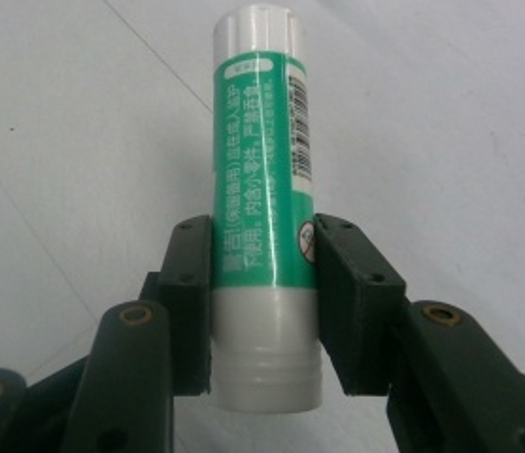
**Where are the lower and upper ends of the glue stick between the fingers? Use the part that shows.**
269,412 and 253,5

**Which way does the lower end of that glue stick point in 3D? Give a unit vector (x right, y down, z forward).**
x=0.04, y=0.98, z=-0.19

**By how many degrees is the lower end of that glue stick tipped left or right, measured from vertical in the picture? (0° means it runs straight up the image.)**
2 degrees right

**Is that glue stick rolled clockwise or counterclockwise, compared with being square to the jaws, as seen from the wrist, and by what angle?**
2 degrees counterclockwise

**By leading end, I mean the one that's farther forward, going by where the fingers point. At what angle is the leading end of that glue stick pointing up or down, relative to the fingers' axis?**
61 degrees up

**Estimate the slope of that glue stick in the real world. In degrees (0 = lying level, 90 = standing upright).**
5 degrees

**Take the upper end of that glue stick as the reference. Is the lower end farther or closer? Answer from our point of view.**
Closer

